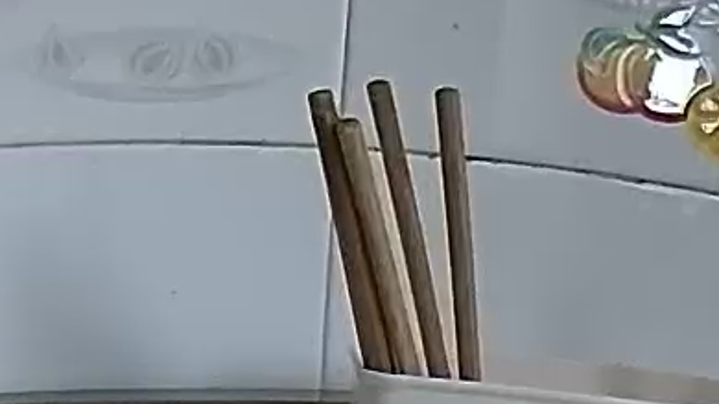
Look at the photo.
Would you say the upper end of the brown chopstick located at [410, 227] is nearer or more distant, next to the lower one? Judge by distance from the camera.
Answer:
Nearer
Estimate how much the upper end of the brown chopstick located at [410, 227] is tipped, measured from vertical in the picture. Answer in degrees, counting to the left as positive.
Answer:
12
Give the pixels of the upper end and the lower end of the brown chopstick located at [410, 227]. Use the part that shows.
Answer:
[378, 78] and [440, 378]
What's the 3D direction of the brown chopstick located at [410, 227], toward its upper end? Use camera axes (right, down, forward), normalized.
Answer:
[-0.20, -0.90, -0.38]
